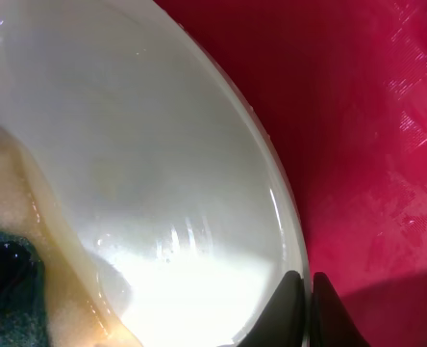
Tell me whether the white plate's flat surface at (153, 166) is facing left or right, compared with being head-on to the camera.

Left

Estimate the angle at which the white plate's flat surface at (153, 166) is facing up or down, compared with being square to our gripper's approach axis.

Up by 3°

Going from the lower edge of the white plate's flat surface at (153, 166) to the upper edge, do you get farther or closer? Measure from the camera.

Closer

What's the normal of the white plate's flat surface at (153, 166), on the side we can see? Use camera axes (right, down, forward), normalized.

[-0.48, 0.35, -0.80]

